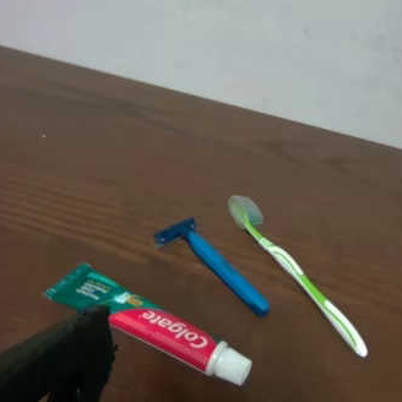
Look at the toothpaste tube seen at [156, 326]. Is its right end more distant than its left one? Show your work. Ends: right [247, 375]; left [59, 273]
Axis, left to right (right, down, forward): (0.81, 0.35, -0.46)
Result: Nope
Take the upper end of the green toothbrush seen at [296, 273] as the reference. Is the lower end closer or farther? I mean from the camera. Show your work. Ends: lower [368, 353]; upper [229, 198]
Axis, upper to lower (right, down, forward): (0.45, 0.57, -0.69)
Result: Closer
